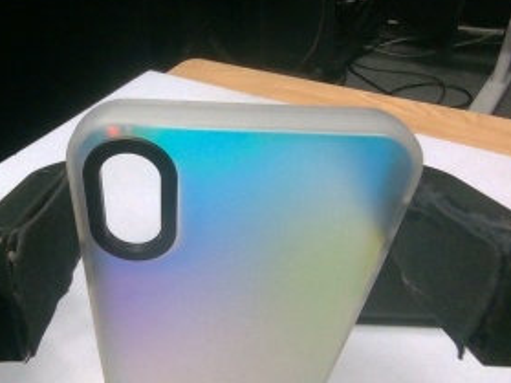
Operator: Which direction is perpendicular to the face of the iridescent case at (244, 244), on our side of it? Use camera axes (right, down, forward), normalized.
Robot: (0.14, 0.56, -0.82)
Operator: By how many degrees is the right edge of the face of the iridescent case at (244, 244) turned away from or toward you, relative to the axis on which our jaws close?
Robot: 0°
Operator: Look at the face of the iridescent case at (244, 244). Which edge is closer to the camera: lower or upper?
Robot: upper
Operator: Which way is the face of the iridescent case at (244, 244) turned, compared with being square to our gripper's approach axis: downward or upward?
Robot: down
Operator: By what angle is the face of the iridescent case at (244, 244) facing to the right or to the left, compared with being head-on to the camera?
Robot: right by 9°
